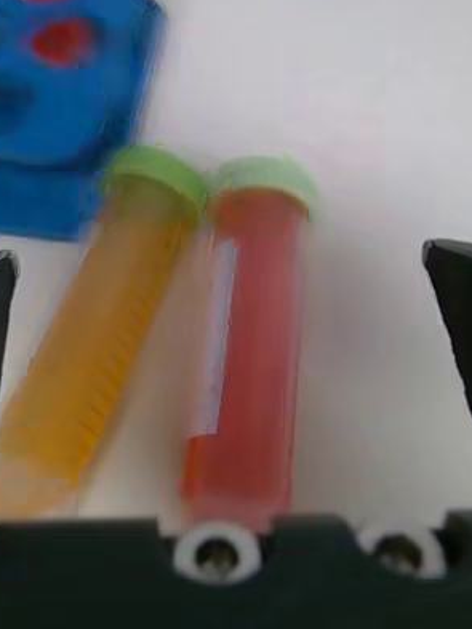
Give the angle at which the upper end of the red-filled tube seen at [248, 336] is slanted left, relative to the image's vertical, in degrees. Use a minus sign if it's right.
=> -4
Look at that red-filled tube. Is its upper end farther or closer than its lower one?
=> Farther.
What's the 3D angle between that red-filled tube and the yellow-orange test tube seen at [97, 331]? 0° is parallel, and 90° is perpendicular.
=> 13 degrees.
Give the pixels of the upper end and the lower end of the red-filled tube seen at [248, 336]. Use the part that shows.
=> [259, 158] and [236, 527]
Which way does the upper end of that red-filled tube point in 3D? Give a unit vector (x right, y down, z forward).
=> (0.07, -0.89, 0.46)
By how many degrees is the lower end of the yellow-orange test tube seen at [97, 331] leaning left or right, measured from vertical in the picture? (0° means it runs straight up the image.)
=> 24 degrees left.
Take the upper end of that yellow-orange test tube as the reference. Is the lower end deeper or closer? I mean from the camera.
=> Closer.
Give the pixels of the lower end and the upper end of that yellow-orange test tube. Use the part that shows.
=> [12, 523] and [176, 156]
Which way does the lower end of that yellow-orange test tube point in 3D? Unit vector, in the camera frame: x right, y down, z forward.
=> (-0.29, 0.86, -0.42)
